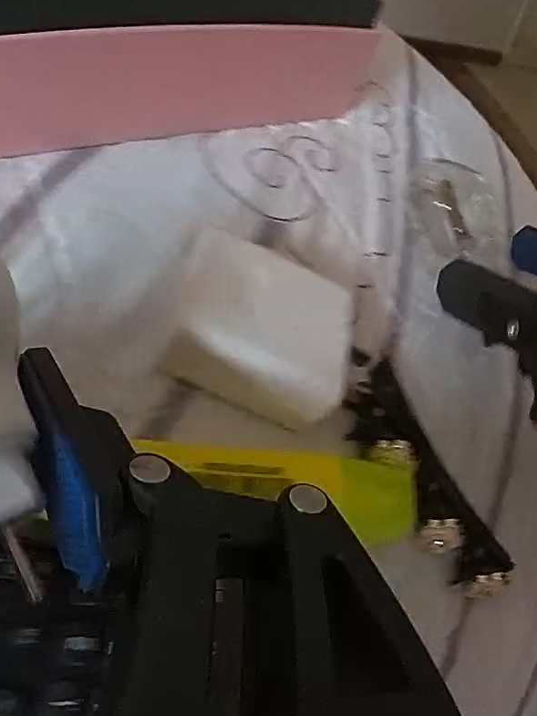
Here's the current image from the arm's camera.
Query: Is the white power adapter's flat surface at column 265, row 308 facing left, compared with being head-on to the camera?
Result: no
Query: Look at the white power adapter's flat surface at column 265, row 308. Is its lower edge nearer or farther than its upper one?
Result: nearer
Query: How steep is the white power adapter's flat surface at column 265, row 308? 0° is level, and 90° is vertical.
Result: 1 degree
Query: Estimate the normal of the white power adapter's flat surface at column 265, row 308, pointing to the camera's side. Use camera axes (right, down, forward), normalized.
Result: [0.47, -0.45, -0.76]
